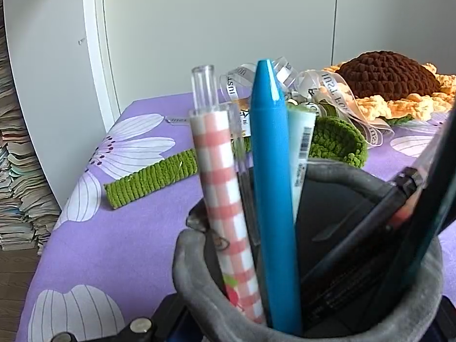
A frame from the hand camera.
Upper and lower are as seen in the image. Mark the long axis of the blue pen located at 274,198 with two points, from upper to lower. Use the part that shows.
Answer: 268,59 and 286,335
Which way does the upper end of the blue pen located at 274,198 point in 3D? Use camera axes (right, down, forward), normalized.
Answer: x=-0.09, y=-0.98, z=-0.18
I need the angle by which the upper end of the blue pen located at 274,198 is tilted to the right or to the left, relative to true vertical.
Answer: 3° left
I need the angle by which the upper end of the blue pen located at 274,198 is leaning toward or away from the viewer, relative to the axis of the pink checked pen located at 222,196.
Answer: 2° toward
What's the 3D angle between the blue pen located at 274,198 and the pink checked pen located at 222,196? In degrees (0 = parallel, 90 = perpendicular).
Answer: 5°
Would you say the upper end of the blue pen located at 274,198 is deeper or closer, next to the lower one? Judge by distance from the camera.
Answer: Closer
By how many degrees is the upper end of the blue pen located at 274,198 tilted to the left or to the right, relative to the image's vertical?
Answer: 4° left
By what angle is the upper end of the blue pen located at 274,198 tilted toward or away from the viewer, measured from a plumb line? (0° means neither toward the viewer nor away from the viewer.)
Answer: 23° away
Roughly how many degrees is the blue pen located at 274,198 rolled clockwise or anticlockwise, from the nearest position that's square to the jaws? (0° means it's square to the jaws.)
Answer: 2° anticlockwise
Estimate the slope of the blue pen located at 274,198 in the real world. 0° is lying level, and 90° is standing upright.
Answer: 67°
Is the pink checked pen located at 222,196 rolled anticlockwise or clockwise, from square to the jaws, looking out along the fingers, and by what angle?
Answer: 8° anticlockwise
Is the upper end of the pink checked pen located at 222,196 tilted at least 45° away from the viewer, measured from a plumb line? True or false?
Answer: False
